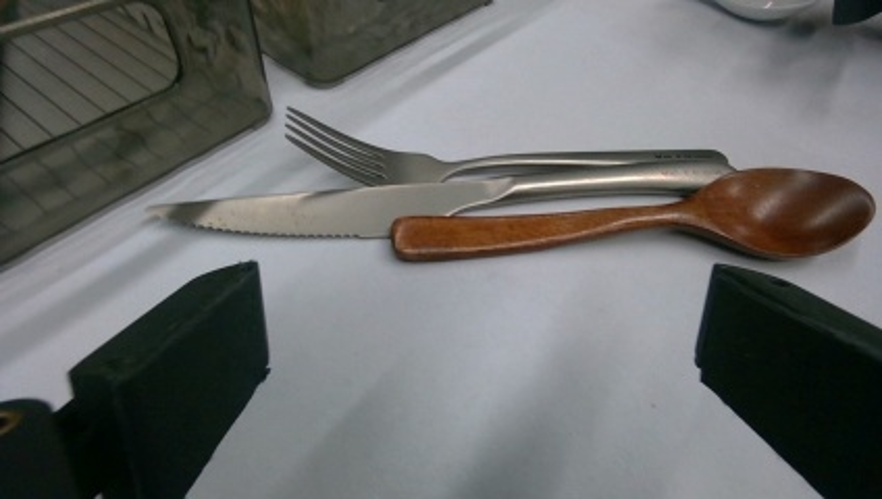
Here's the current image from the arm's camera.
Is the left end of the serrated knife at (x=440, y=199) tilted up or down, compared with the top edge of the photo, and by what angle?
6 deg down
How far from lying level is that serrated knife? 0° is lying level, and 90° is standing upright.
1 deg
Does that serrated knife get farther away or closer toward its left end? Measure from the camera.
Closer
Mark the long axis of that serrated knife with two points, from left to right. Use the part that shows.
(x=152, y=231) and (x=733, y=167)
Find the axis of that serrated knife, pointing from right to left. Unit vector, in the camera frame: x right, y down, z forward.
x=-0.97, y=0.13, z=-0.20
